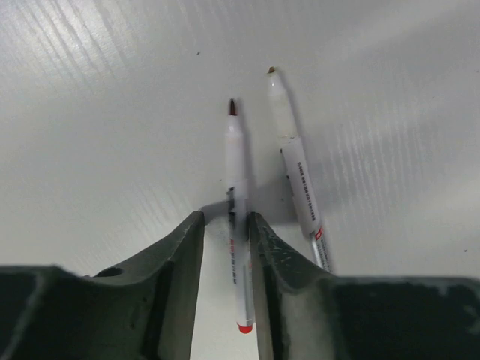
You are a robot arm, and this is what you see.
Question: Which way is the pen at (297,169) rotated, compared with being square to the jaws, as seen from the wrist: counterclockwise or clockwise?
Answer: counterclockwise

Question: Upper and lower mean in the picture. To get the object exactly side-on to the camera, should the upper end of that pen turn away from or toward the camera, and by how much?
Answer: turn it 23° away from the camera

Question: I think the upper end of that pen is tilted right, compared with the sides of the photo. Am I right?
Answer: no

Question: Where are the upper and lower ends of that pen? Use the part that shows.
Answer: (270,67) and (323,272)

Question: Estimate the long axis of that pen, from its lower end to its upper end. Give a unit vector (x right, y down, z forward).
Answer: [-0.30, -0.90, -0.33]

